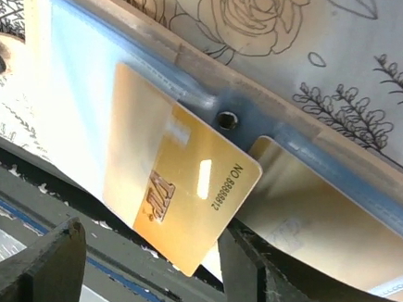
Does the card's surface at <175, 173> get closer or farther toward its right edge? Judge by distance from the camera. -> closer
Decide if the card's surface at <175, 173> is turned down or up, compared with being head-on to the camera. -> down
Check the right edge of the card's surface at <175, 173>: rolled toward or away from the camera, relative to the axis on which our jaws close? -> toward
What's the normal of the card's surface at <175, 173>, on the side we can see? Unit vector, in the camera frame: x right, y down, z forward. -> (-0.58, 0.51, -0.64)
